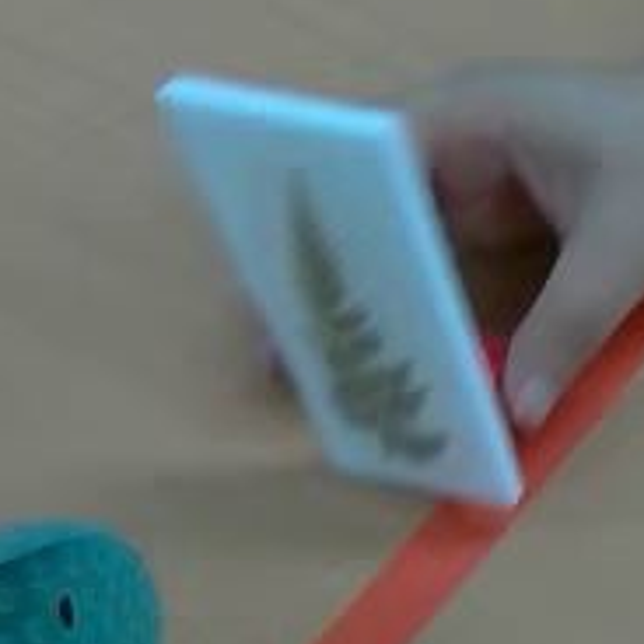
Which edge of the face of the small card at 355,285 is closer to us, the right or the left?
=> Right.
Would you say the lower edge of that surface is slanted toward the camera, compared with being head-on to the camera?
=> No.
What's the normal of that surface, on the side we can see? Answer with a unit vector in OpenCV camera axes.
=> [-0.45, 0.65, -0.61]
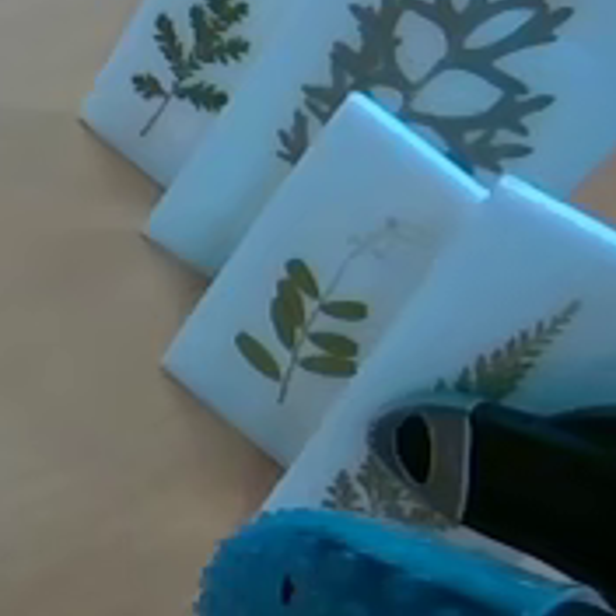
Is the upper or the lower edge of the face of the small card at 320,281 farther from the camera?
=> Lower.
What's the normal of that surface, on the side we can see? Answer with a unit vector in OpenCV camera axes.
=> [-0.41, 0.24, -0.88]
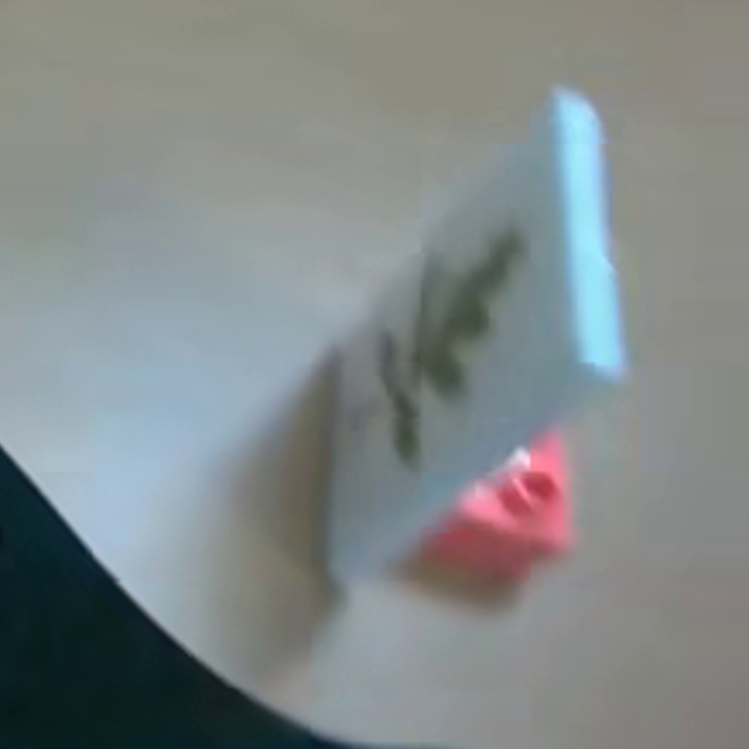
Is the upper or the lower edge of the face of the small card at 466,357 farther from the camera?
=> Upper.
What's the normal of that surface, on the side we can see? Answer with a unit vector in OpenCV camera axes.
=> [-0.92, -0.23, -0.31]
